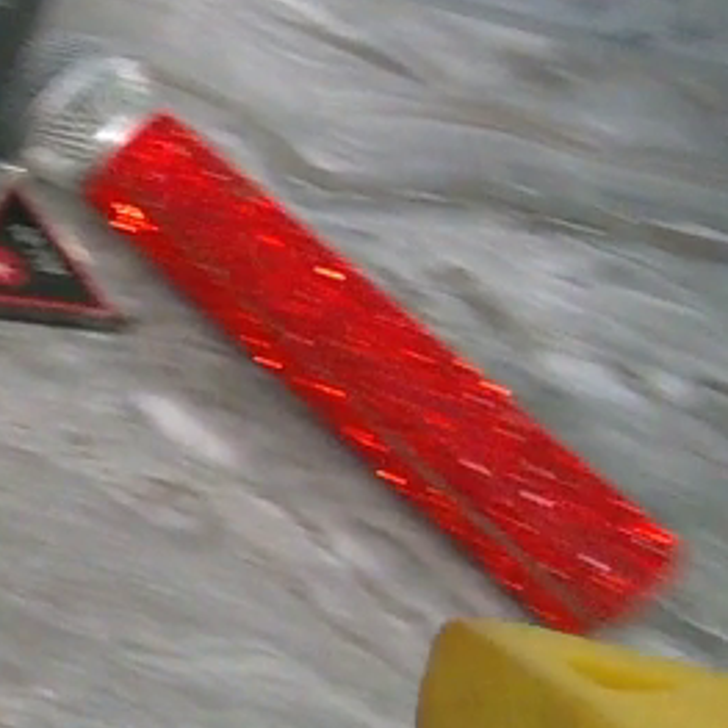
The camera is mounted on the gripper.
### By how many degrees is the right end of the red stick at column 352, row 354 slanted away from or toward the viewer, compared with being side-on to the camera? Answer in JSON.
{"direction": "away", "degrees": 1}

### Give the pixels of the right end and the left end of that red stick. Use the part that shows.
column 637, row 607 and column 117, row 146

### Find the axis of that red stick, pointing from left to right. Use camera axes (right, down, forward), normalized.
[0.72, 0.69, 0.03]

